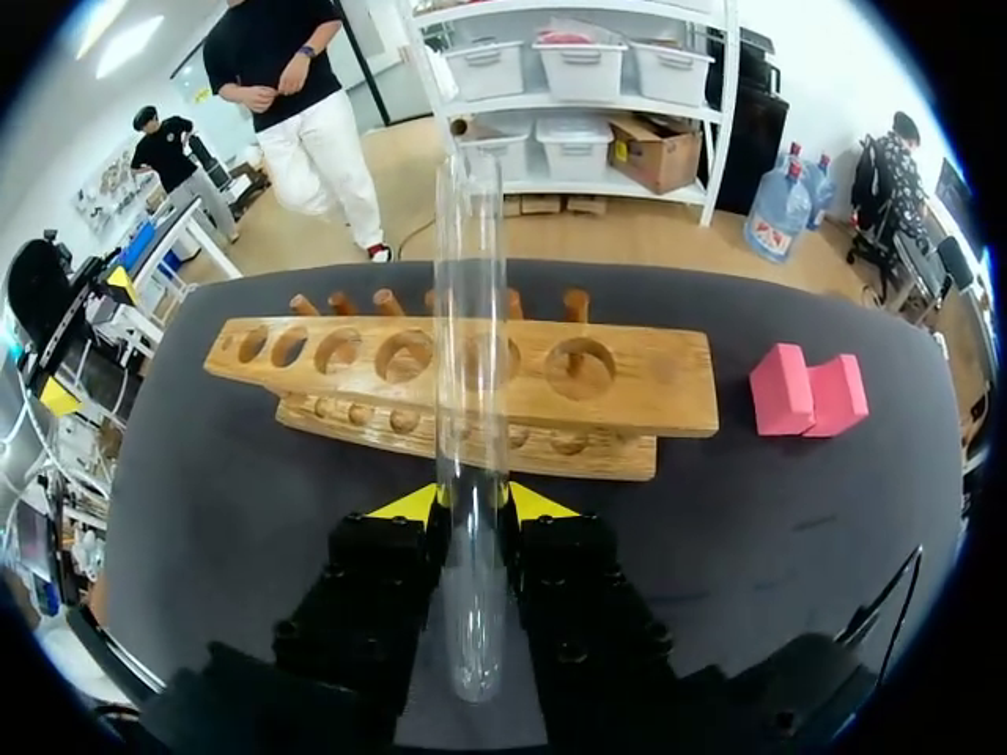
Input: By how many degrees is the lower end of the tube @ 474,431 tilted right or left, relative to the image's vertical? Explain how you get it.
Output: Ends: lower 483,702; upper 470,153
Result: Right by 1°.
